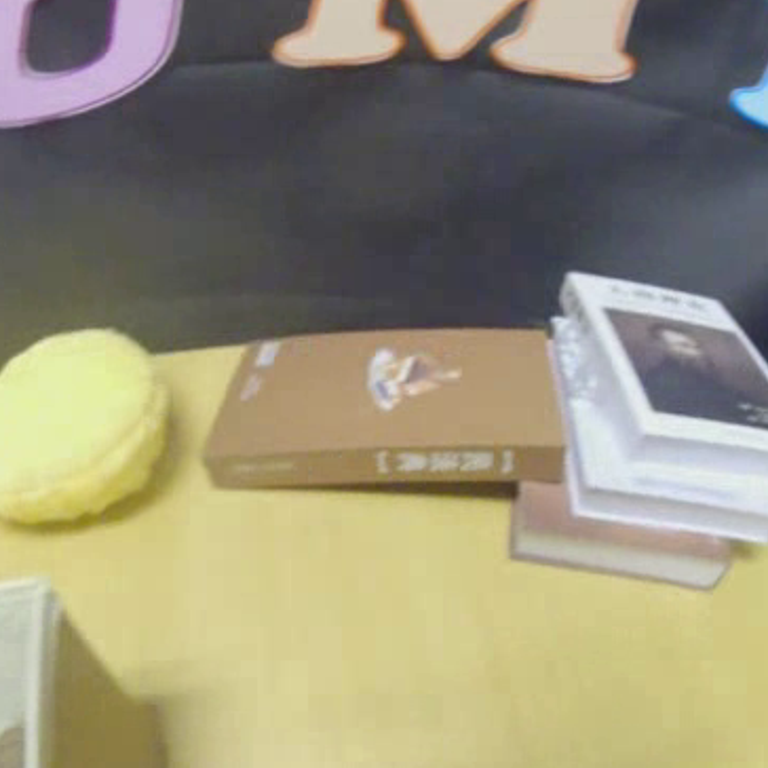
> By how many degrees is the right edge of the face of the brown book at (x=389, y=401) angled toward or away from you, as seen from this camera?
7° toward
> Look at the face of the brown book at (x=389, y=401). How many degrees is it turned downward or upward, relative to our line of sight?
53° up
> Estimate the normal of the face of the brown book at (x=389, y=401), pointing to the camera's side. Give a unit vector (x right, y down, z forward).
x=-0.07, y=-0.81, z=-0.58
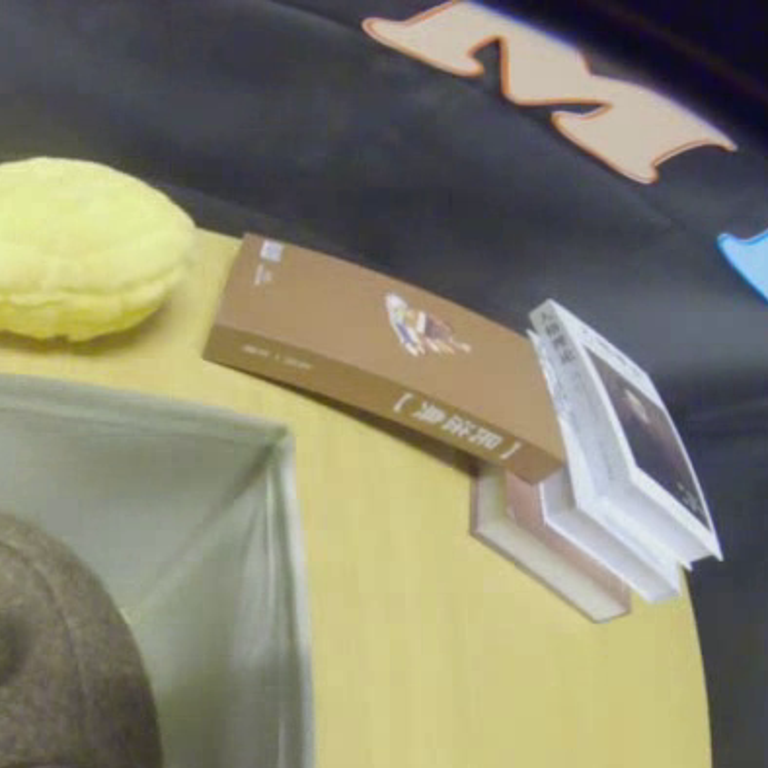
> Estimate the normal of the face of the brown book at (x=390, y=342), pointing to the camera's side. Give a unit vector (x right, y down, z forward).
x=0.46, y=-0.67, z=-0.58
